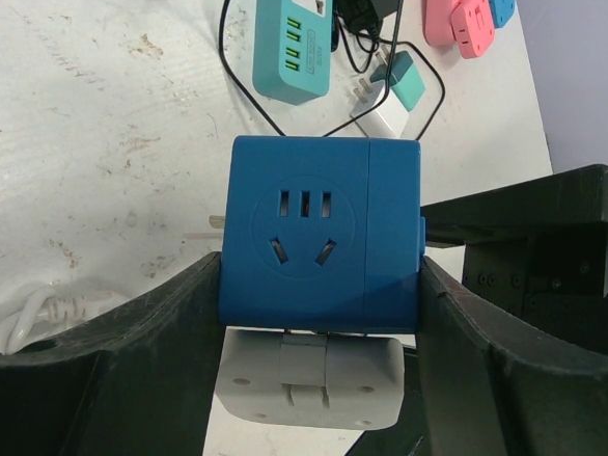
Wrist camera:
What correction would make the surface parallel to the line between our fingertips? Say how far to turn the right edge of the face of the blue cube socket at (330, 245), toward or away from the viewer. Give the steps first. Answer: Normal (right, down, forward): x=-0.13, y=-0.25, z=-0.96
Line between the fingertips: x=1.00, y=0.01, z=-0.08
Result: Turn it 3° away from the viewer
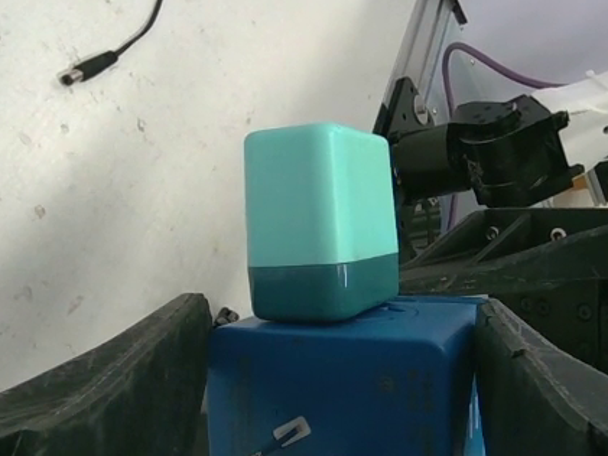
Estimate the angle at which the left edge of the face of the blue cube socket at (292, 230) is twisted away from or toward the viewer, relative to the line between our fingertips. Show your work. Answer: Normal (right, down, forward): x=-0.43, y=-0.17, z=-0.89
Line between the fingertips: x=0.99, y=0.01, z=-0.11
Result: 19° away from the viewer
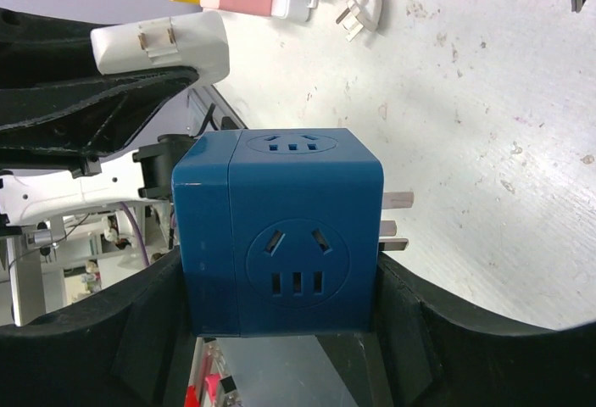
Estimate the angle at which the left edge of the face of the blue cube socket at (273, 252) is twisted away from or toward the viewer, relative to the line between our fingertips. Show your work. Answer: Normal (right, down, forward): x=0.06, y=0.33, z=-0.94
Line between the fingertips: x=1.00, y=0.00, z=0.03
Result: 2° toward the viewer
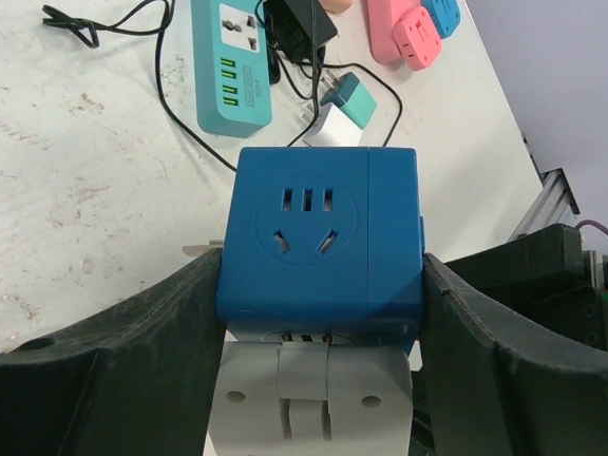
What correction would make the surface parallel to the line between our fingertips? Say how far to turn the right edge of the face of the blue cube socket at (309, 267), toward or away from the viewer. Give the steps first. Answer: Normal (right, down, forward): x=-0.10, y=-0.46, z=-0.88
Line between the fingertips: x=1.00, y=0.01, z=-0.09
Result: Turn it 2° away from the viewer
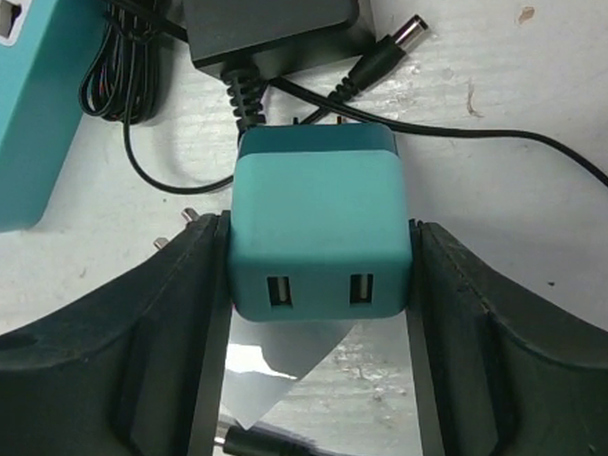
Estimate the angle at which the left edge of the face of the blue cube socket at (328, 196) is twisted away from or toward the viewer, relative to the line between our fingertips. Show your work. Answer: Normal (right, down, forward): x=-0.06, y=-0.63, z=-0.77
Line between the fingertips: x=1.00, y=0.00, z=-0.04
Result: 2° away from the viewer
